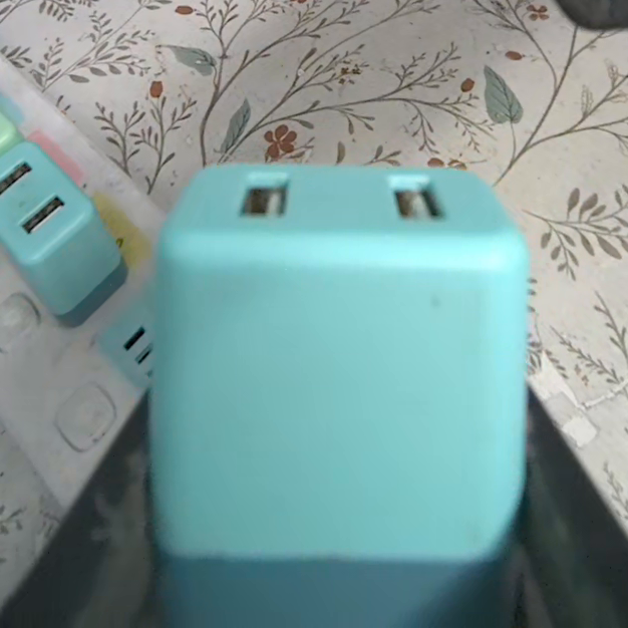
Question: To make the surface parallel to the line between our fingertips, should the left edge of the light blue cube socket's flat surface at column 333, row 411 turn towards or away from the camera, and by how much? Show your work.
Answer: Normal (right, down, forward): (-0.02, 0.43, -0.90)
Line between the fingertips: (1.00, 0.00, -0.02)
Result: 0°

